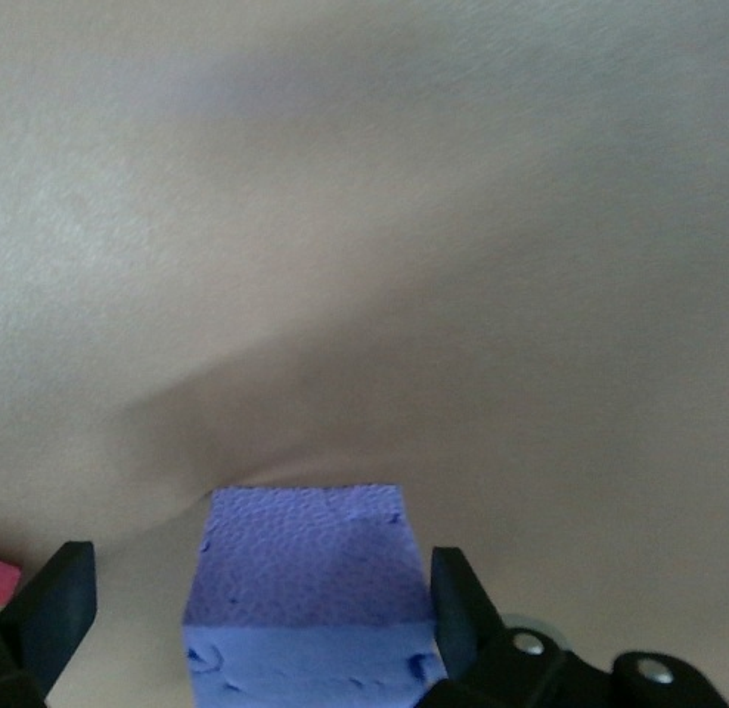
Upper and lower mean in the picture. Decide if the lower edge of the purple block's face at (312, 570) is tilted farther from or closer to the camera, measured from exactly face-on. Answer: Closer to the camera
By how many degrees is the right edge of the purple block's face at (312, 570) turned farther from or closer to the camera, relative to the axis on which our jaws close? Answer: 0°
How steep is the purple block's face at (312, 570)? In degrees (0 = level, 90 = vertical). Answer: 88°
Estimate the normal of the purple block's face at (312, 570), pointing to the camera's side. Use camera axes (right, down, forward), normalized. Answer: (0.01, -0.93, -0.36)
